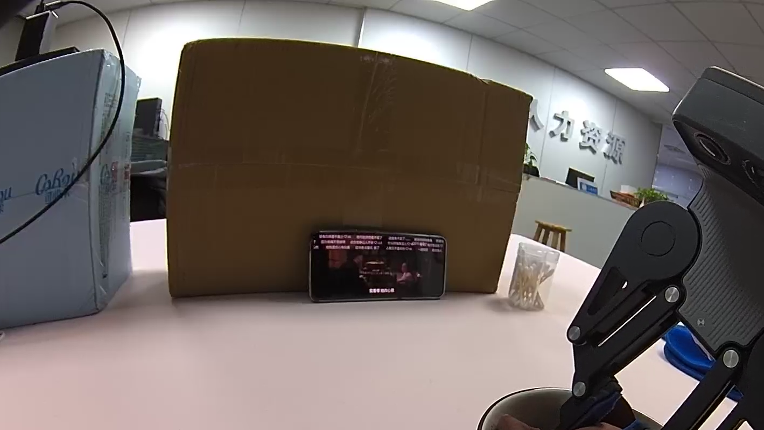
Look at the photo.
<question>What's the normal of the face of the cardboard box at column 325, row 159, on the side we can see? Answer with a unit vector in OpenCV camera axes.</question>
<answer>(0.32, 0.13, -0.94)</answer>
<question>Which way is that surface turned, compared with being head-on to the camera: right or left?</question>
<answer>right</answer>
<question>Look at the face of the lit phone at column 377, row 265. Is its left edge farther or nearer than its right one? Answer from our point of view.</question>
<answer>nearer</answer>
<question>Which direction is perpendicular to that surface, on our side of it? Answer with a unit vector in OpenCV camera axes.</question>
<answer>(0.37, -0.09, -0.92)</answer>
